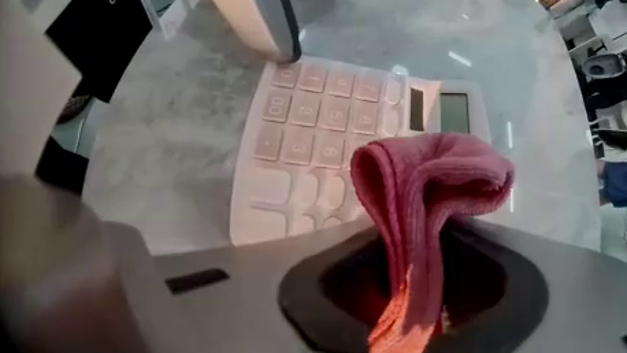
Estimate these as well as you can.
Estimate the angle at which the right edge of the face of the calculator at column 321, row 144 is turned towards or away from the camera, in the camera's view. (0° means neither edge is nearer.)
3 degrees towards the camera

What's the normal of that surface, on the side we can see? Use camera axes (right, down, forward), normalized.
[-0.09, -0.04, -1.00]

